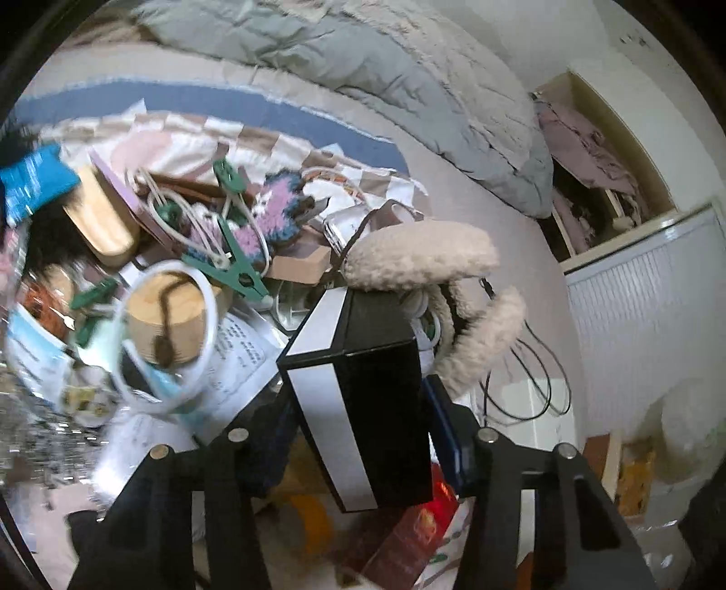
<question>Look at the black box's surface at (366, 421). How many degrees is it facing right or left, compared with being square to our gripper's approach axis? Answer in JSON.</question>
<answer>{"direction": "none", "degrees": 0}</answer>
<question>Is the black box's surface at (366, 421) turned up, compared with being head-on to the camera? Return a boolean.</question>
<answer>false</answer>
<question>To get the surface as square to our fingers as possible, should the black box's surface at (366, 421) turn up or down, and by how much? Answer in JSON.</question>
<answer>{"turn": "up", "degrees": 2}</answer>
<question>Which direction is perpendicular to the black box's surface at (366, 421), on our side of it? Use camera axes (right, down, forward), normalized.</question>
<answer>[0.02, 0.23, -0.97]</answer>
